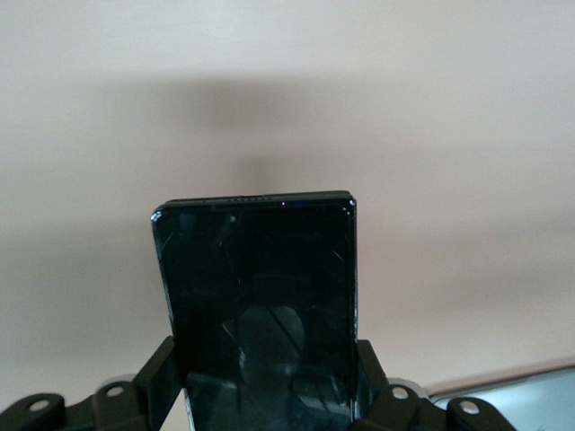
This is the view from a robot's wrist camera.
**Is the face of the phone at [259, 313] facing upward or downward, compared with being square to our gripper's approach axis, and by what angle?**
Down by 10 deg

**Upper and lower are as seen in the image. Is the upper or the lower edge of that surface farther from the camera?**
Lower

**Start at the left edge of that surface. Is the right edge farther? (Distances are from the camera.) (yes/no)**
No

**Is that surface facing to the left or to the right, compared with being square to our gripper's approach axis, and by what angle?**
Left by 5 deg

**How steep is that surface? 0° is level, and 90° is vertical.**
17 deg

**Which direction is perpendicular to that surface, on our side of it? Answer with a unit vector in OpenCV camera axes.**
[-0.09, 0.25, -0.96]

